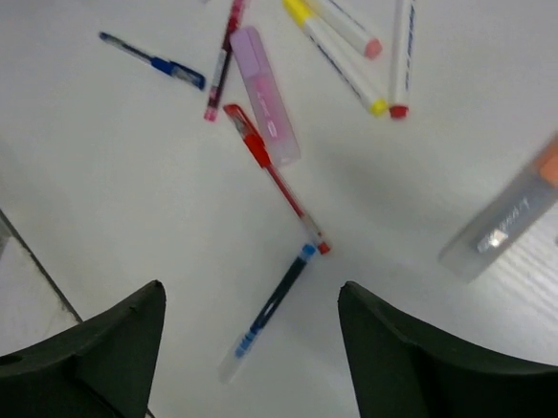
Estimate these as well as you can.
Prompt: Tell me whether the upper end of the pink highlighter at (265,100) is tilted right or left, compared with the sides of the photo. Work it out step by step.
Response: Ends: upper (241,28); lower (287,164)
Result: Left.

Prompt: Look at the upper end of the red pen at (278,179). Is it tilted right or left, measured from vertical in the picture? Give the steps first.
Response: Ends: upper (228,103); lower (327,252)
Result: Left.

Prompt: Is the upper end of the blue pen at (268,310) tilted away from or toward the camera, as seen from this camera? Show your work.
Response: Ends: upper (312,245); lower (220,379)
Axis, lower to upper (right, down, forward): [0.52, -0.83, -0.22]
Result: Toward.

